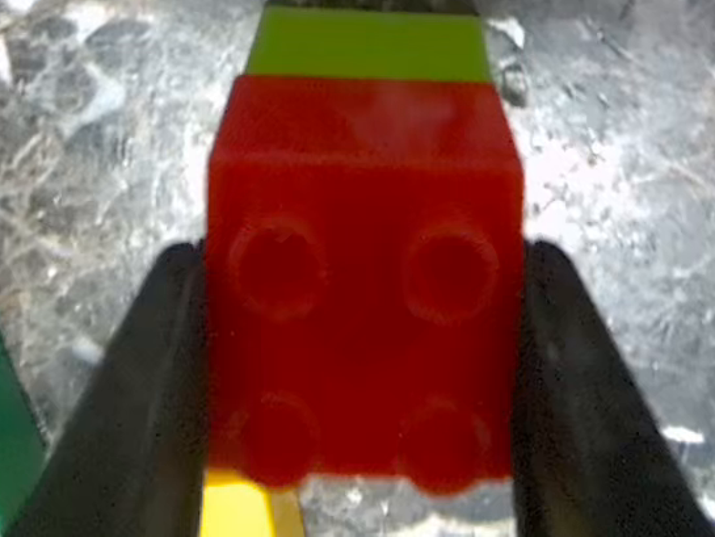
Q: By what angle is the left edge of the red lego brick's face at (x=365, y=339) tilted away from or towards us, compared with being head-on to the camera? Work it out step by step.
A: Normal (right, down, forward): x=0.00, y=0.44, z=-0.90
Result: 0 degrees
